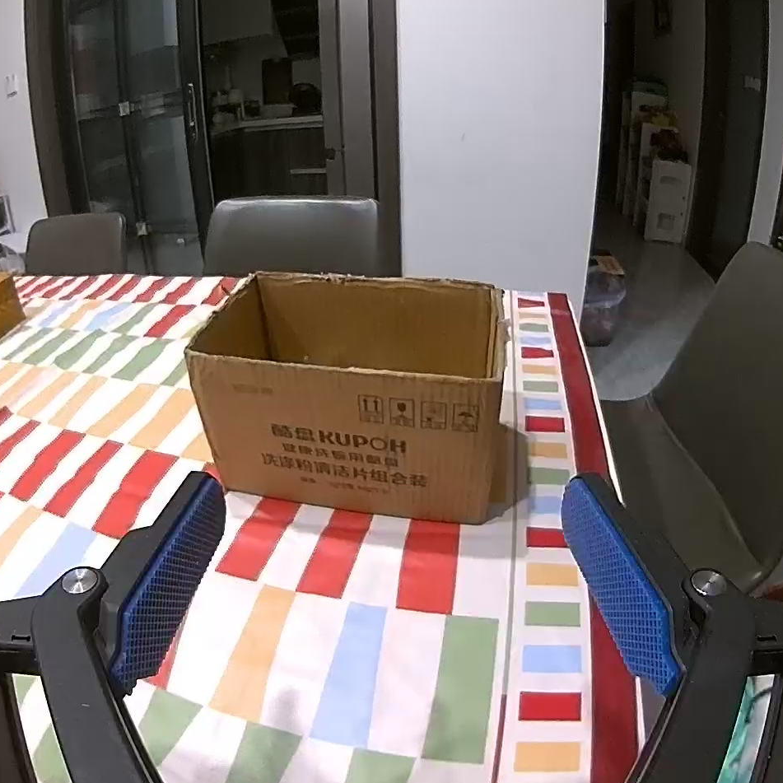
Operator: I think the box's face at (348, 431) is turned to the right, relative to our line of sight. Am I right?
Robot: no
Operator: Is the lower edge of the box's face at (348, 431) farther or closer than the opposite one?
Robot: farther
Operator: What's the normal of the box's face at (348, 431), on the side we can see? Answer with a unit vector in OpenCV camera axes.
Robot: (-0.19, 0.61, -0.77)
